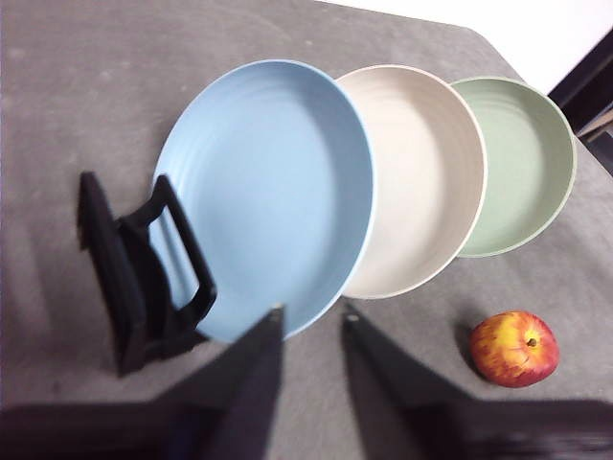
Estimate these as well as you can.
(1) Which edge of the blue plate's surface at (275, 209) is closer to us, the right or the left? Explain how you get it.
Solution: Normal (right, down, forward): x=-0.48, y=-0.16, z=-0.86
Result: Right.
